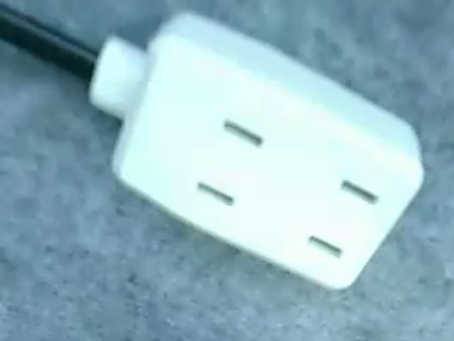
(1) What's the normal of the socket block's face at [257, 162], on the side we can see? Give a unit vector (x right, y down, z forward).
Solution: (-0.16, 0.47, -0.87)
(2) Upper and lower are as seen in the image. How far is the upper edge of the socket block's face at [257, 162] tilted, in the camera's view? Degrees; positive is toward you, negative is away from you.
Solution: 28
